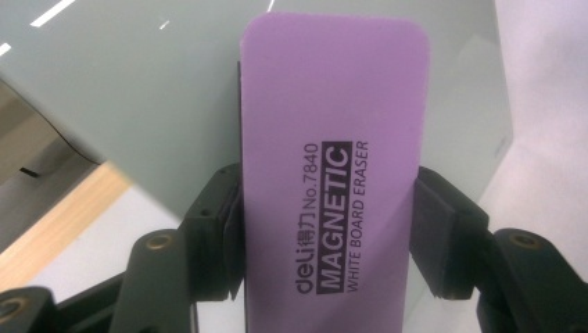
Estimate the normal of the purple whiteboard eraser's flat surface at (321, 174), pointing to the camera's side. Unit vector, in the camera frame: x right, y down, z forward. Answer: [0.09, 0.08, -0.99]
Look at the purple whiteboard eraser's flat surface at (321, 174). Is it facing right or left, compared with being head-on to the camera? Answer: Right.
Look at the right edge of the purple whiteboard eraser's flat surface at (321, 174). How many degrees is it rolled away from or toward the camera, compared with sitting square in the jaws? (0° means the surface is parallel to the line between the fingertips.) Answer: 5 deg away.
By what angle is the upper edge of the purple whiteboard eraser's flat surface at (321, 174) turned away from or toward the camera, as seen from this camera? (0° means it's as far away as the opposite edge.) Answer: 6 deg toward.
